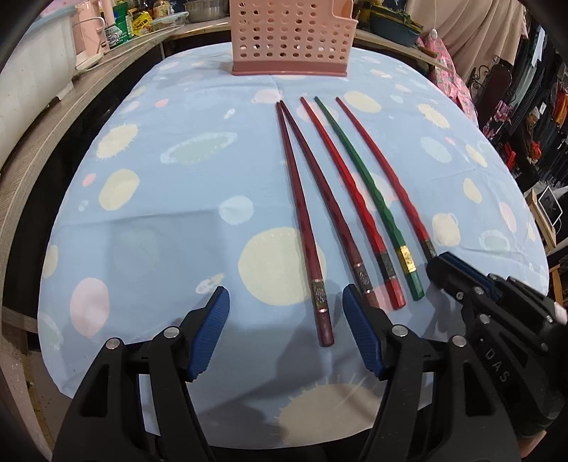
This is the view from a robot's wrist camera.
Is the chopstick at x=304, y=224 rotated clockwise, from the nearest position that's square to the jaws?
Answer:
No
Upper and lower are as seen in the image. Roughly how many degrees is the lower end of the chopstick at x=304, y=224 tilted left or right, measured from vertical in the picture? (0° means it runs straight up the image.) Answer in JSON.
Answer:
{"direction": "right", "degrees": 12}
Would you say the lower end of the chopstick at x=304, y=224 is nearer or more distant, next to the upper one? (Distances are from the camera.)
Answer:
Nearer
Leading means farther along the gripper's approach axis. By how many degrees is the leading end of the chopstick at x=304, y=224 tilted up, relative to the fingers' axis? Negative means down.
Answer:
47
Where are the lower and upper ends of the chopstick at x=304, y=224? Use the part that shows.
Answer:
x=328, y=346 and x=276, y=102
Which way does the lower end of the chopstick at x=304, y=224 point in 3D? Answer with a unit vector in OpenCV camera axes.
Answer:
(0.14, 0.88, -0.45)
